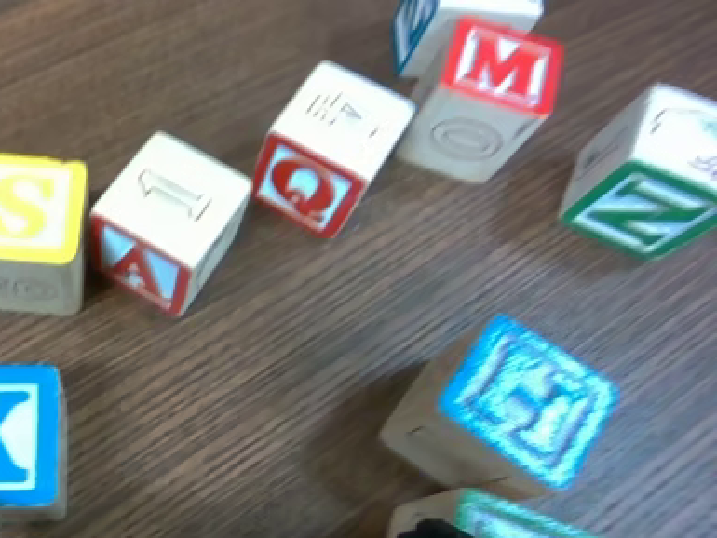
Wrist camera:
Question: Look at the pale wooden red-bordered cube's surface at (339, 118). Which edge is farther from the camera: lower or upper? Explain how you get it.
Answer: Normal (right, down, forward): x=0.28, y=-0.44, z=-0.85
Result: upper

